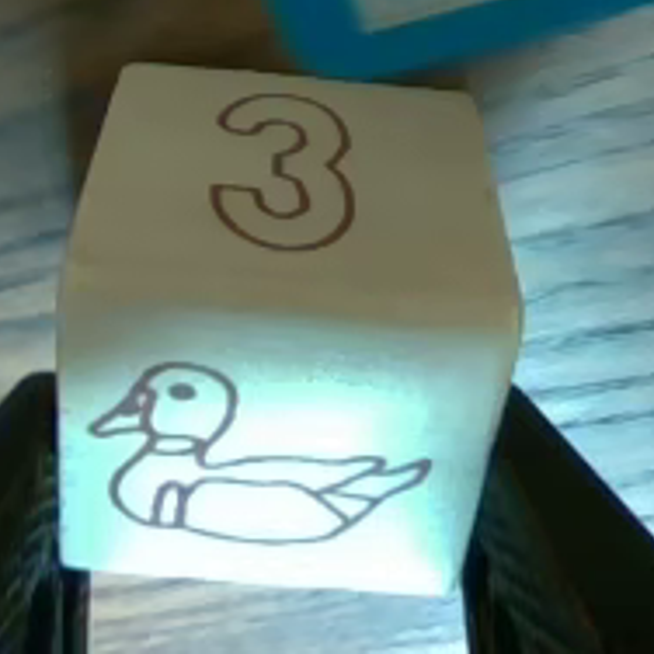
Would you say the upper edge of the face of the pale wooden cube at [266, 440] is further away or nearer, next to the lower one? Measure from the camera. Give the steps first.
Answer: Normal (right, down, forward): (0.00, 0.65, -0.76)
Result: nearer
